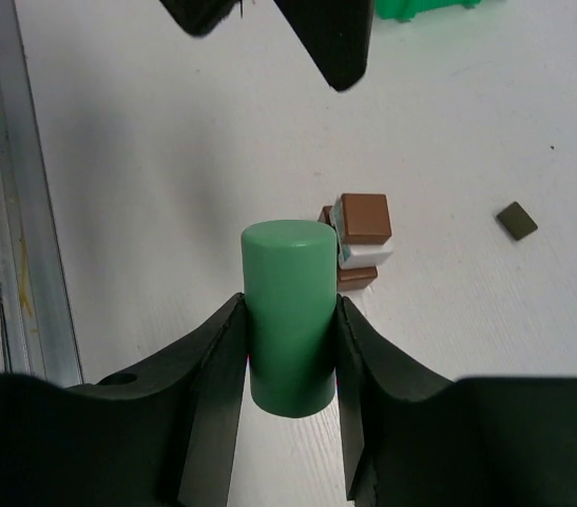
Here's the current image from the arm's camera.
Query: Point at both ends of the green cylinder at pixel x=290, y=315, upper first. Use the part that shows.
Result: x=286, y=220 and x=294, y=417
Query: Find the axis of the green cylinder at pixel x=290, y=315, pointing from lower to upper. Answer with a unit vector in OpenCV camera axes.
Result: [-0.04, -0.95, -0.32]
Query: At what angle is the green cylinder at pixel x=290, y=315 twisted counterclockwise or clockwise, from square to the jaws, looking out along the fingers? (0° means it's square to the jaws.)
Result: 2 deg CCW
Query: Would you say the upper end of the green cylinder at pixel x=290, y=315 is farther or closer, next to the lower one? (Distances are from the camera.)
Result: closer
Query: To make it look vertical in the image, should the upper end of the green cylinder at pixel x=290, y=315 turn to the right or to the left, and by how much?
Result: turn it 2 deg right
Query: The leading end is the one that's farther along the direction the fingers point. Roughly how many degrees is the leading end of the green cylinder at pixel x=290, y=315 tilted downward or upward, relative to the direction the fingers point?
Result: 59 deg up
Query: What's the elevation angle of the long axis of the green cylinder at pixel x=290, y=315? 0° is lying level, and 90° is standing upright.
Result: 39 deg
